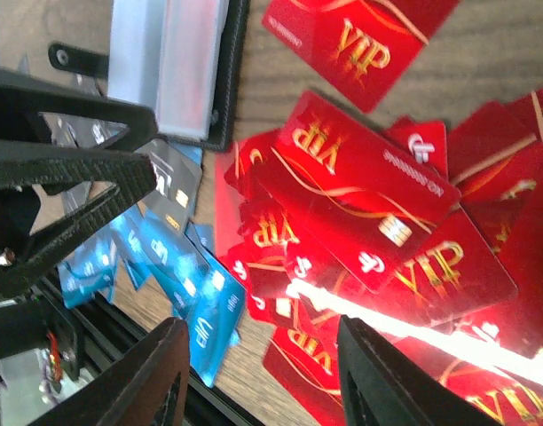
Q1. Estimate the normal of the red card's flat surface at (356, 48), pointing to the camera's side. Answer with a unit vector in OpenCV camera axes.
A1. x=-0.63, y=0.07, z=-0.77

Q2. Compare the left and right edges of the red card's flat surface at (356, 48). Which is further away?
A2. left

